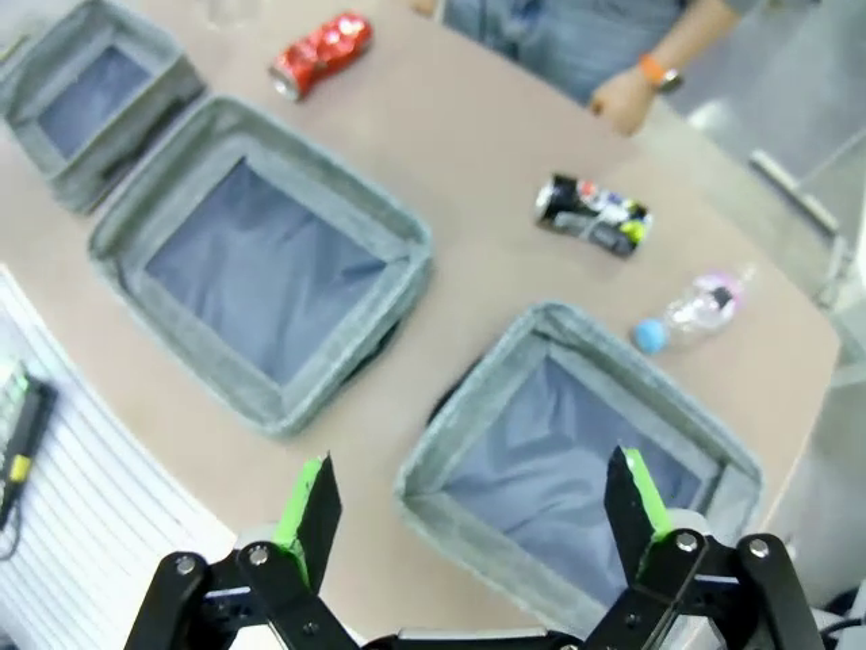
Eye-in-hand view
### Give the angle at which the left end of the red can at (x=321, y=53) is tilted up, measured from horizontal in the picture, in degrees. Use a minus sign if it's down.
-35

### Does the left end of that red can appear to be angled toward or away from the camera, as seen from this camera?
toward

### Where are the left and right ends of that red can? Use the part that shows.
(x=275, y=87) and (x=368, y=22)

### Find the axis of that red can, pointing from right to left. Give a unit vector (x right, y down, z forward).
[-0.64, 0.72, -0.27]

